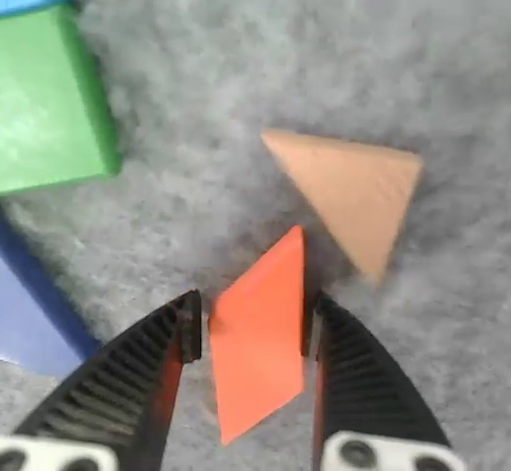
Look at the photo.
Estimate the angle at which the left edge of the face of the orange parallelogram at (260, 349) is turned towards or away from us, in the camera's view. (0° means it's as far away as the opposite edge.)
away by 3 deg
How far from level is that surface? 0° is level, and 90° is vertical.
2 deg
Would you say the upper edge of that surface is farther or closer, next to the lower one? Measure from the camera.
closer
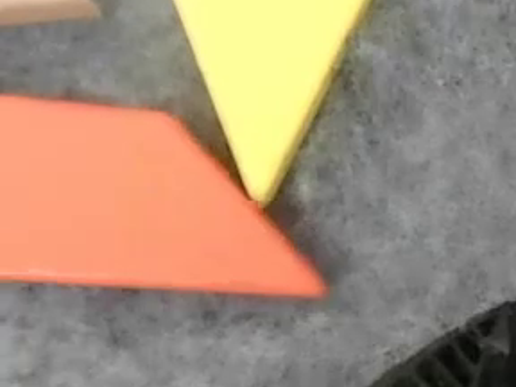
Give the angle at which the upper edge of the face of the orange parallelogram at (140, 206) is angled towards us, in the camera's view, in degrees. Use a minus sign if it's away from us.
-4
